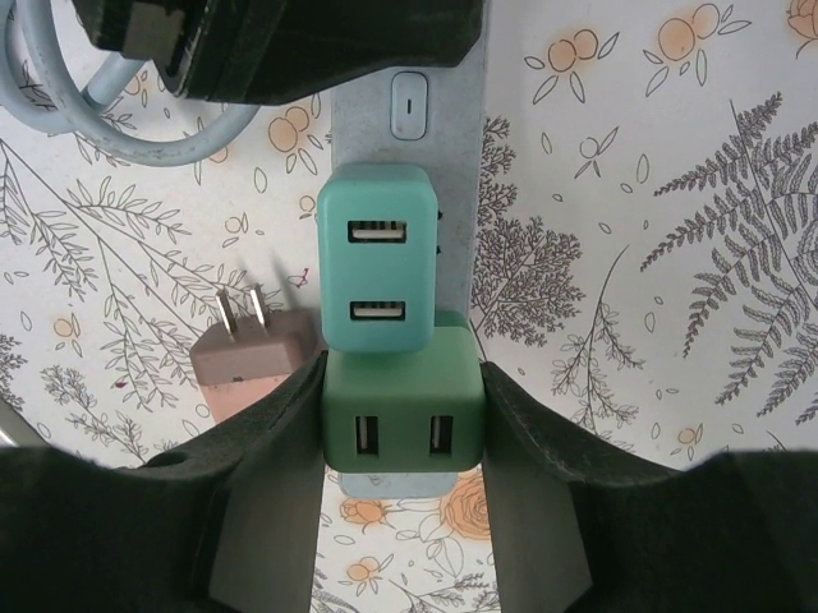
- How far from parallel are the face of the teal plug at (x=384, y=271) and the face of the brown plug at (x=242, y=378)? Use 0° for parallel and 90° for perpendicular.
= 11°.
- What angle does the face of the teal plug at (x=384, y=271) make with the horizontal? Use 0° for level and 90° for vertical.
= 4°.
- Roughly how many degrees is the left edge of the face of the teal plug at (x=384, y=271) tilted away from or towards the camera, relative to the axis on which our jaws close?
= Towards the camera by 4°.
